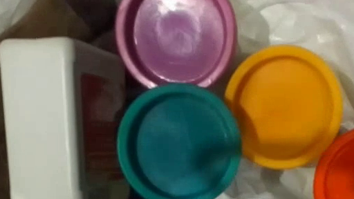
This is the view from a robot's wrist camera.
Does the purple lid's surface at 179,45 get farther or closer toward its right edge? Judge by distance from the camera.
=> Closer.
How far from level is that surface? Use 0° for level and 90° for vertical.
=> 7°.
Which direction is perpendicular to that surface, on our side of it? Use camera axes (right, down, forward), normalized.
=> [-0.26, 0.01, -0.97]
